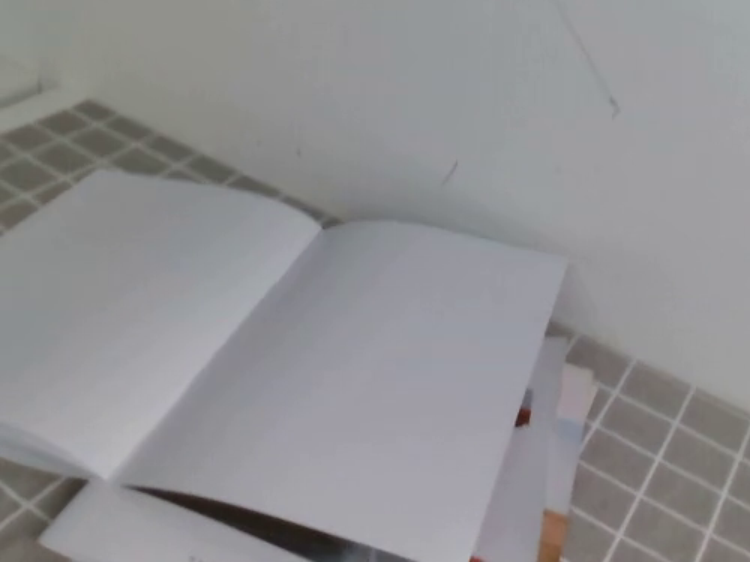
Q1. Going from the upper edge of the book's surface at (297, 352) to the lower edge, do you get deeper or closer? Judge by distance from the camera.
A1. closer

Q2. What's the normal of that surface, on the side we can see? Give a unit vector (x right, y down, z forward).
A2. x=-0.04, y=-0.76, z=-0.65

